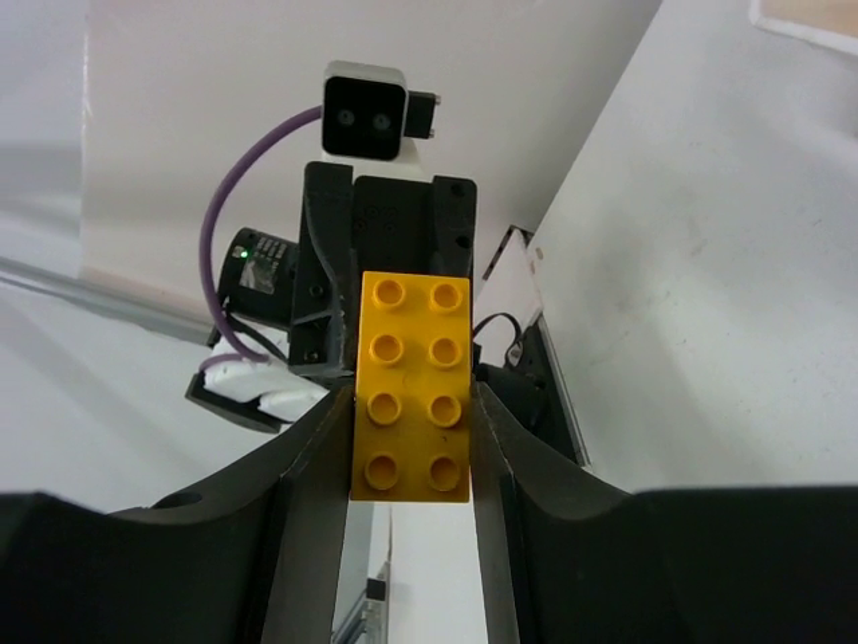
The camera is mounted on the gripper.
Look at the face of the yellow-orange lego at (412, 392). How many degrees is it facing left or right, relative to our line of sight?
3° right
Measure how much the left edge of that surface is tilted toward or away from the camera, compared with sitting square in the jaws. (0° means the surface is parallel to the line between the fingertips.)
6° toward
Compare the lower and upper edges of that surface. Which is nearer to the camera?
Lower
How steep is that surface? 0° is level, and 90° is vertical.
77°
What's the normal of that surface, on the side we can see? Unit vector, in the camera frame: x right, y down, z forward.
(0.08, -0.35, -0.93)
